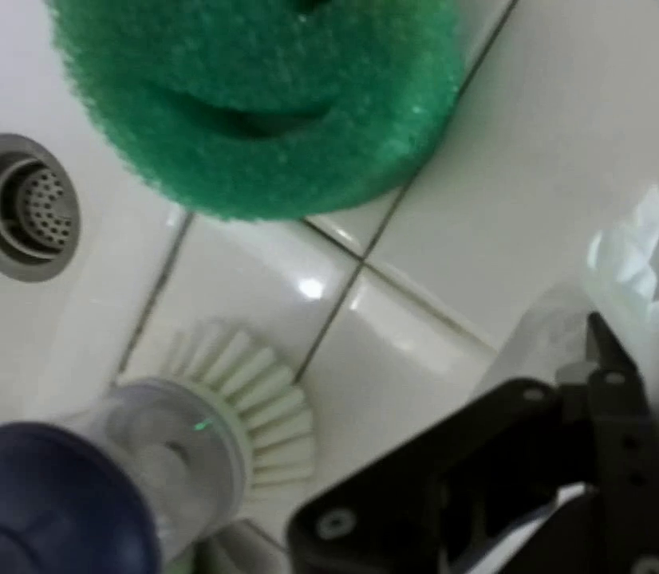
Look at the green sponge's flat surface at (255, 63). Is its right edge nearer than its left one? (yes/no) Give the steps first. Normal (right, down, forward): (-0.39, 0.21, -0.90)
Result: Yes
